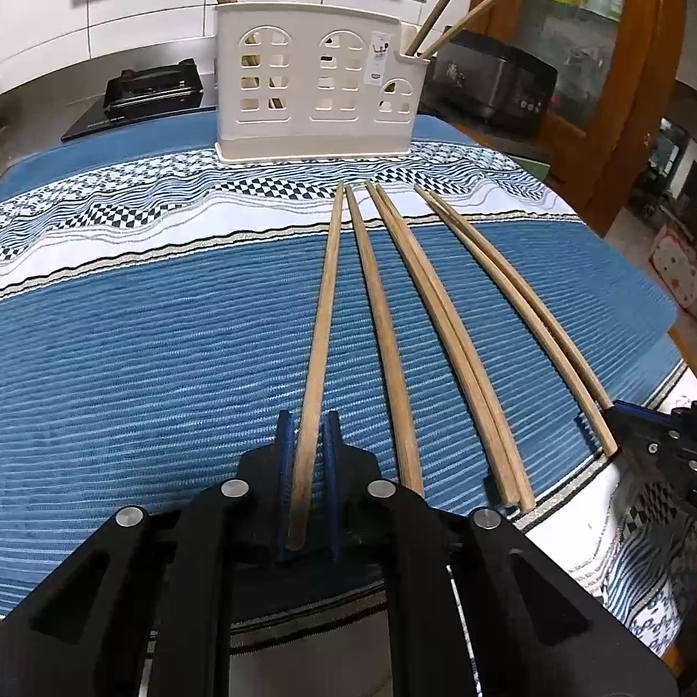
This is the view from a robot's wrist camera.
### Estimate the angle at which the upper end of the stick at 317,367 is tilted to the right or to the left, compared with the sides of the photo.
7 degrees right

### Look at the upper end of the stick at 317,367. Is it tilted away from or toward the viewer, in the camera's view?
away

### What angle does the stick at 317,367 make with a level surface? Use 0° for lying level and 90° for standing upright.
0 degrees

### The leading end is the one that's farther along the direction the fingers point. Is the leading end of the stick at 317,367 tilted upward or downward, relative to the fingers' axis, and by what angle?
36 degrees up

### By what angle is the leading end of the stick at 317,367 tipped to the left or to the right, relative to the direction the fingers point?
9 degrees right

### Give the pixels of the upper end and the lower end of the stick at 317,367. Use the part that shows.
340,183 and 292,549

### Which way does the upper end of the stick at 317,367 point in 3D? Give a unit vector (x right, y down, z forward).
[0.05, -0.80, 0.60]

